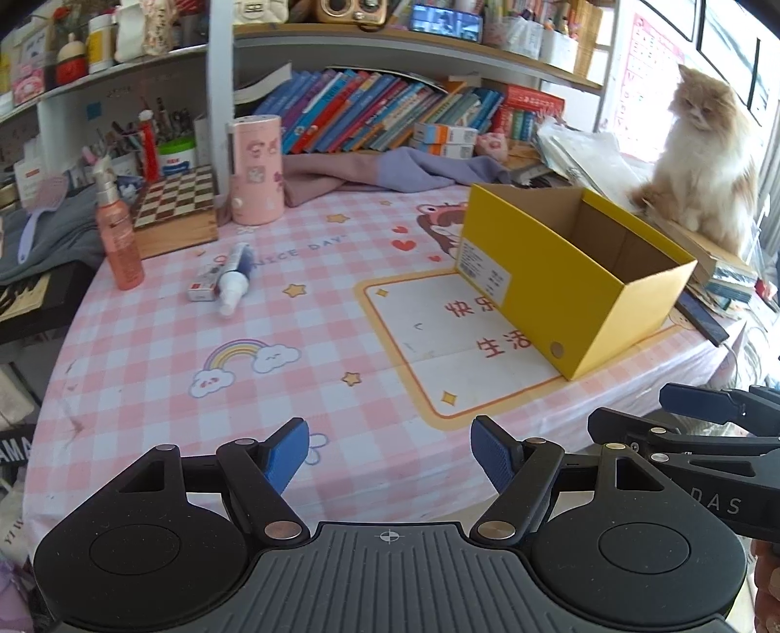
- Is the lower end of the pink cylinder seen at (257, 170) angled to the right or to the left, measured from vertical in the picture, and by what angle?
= 2° right.
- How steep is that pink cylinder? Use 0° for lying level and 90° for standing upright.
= 89°.
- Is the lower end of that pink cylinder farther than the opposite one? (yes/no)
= Yes.
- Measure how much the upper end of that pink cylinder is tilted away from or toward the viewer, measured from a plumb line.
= 1° away.
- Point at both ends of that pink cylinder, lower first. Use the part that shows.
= (260, 225) and (256, 116)
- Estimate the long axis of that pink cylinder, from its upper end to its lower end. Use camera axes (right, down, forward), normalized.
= (-0.11, 0.78, 0.61)
